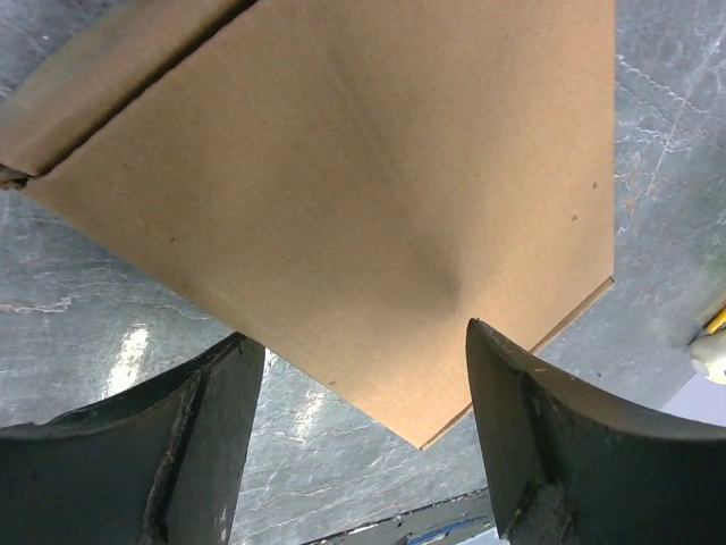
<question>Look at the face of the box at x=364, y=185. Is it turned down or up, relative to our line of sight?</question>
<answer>down</answer>
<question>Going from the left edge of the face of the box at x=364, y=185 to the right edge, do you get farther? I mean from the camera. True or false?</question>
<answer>true</answer>
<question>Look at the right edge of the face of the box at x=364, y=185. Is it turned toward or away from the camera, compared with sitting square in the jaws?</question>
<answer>away from the camera</answer>
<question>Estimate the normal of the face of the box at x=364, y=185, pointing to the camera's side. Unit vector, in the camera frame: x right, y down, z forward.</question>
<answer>x=0.49, y=0.56, z=-0.67</answer>
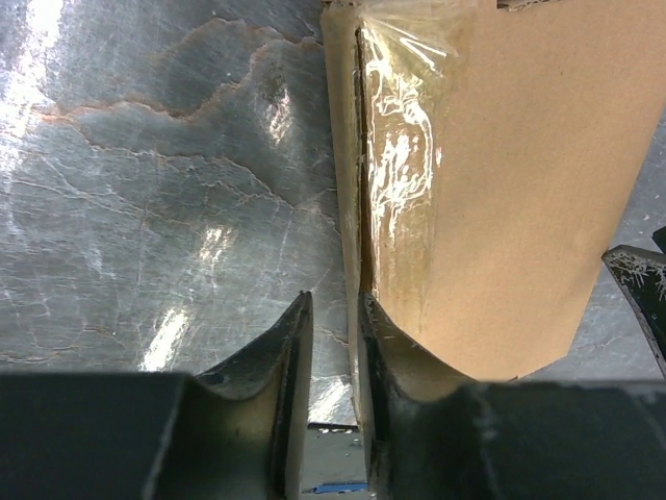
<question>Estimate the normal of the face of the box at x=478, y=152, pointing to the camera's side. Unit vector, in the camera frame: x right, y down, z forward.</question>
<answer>x=0.29, y=0.36, z=-0.88</answer>
